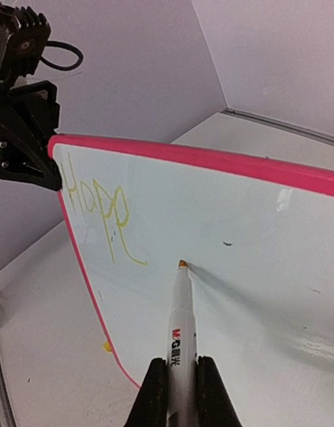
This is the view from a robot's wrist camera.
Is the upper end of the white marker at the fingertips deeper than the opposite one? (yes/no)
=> yes
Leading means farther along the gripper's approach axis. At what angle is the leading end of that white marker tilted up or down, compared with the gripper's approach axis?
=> 3 degrees down
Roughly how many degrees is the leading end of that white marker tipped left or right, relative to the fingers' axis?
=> 0 degrees
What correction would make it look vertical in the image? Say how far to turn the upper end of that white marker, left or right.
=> 0 degrees
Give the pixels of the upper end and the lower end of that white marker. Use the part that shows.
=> <182, 261> and <182, 426>
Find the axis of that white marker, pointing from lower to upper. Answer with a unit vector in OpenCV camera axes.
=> [0.05, -0.39, 0.92]
